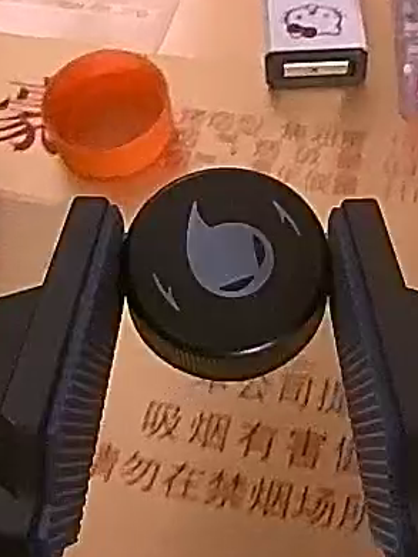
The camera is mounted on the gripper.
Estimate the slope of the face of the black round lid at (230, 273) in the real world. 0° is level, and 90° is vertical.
10°
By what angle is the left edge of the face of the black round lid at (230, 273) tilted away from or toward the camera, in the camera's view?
1° toward the camera
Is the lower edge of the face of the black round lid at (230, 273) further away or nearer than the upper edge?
Nearer
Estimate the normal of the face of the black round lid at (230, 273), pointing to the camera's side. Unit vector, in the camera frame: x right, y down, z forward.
x=0.00, y=-0.32, z=-0.95
